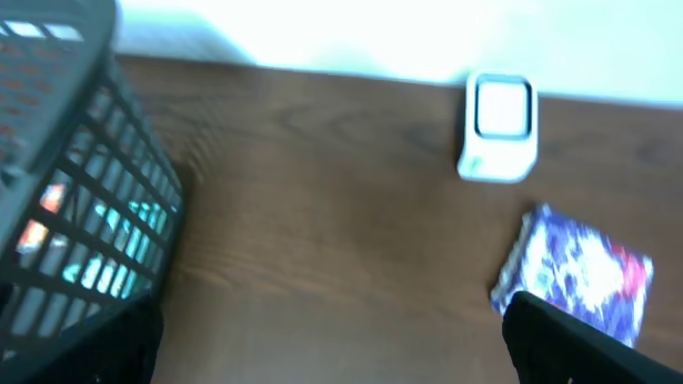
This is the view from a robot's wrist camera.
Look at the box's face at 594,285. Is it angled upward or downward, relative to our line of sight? Up.
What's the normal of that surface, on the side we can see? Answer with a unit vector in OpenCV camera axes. (-0.02, -0.41, -0.91)
